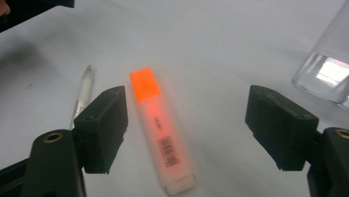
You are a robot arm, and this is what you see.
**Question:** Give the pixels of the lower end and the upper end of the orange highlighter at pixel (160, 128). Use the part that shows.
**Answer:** (183, 191) and (139, 70)

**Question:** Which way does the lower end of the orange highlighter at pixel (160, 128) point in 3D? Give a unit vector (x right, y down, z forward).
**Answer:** (0.35, 0.76, -0.54)

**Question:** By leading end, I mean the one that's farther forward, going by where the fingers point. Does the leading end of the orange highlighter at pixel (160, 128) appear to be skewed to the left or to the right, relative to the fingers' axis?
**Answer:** to the left

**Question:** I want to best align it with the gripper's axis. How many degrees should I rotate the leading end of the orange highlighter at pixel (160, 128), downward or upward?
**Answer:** turn it downward by 37 degrees

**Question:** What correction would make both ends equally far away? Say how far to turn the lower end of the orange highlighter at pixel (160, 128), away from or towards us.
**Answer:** turn it away from us by 29 degrees

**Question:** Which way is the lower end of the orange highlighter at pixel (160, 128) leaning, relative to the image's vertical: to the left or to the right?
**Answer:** to the right

